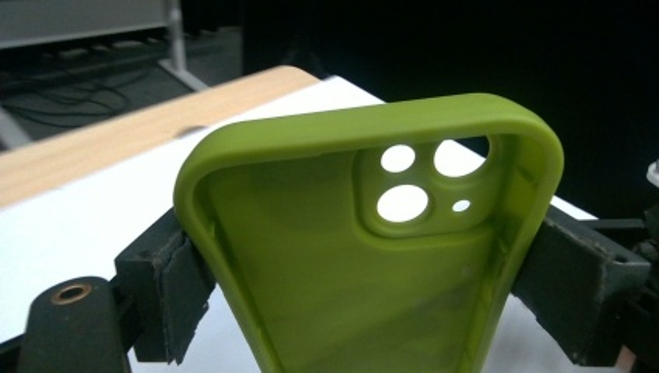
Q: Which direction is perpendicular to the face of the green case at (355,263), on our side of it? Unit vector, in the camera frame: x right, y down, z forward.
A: [0.05, 0.54, -0.84]
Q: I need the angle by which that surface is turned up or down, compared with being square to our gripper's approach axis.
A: 15° down
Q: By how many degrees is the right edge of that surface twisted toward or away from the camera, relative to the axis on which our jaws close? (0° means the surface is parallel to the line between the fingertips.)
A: 3° away
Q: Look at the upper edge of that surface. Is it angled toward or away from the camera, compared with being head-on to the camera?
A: Toward
